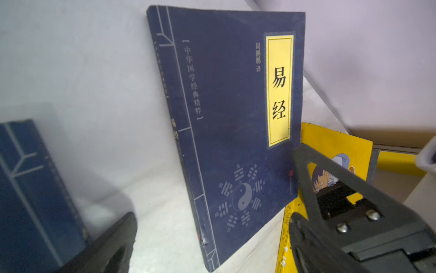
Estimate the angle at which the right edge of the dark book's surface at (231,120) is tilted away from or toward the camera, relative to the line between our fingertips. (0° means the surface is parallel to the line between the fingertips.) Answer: 29° away from the camera
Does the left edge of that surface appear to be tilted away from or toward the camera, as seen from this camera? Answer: toward the camera
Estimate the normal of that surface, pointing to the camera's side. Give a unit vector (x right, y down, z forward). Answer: x=0.52, y=0.18, z=-0.84
